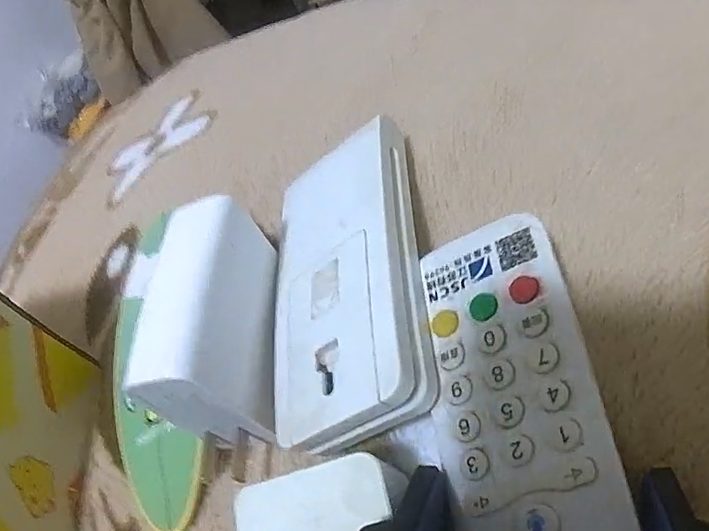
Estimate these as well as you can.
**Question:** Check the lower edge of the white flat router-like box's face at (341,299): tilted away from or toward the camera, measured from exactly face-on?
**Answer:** toward

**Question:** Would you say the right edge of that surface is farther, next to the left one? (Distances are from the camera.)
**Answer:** no

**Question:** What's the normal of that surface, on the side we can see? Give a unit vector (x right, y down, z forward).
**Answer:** [-0.67, -0.44, -0.60]

